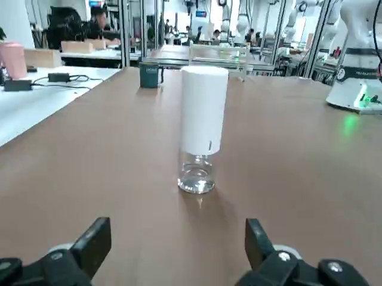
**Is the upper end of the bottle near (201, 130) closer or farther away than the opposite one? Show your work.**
Ends: upper (207, 66); lower (194, 193)
Axis, lower to upper (right, down, forward): x=0.08, y=-0.89, z=-0.44
Result: Closer

